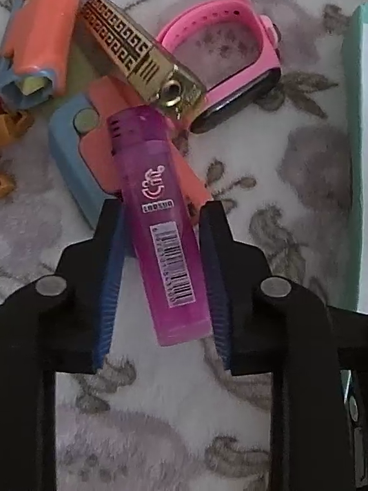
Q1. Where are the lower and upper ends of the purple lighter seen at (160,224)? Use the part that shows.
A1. (191,339) and (130,108)

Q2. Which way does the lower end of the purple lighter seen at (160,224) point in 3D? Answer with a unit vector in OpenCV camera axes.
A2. [0.26, 0.96, -0.12]

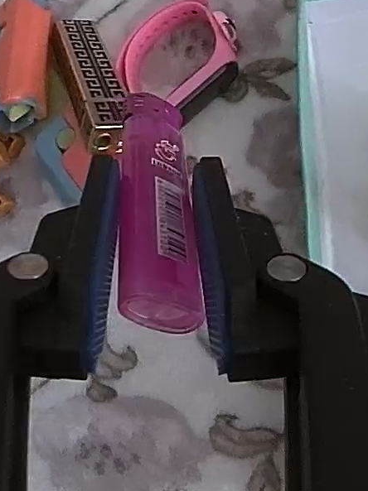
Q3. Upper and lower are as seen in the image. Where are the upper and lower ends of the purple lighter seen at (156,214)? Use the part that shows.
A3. (149,93) and (162,334)

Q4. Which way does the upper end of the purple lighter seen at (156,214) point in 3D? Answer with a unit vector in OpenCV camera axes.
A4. [-0.08, -0.81, 0.57]

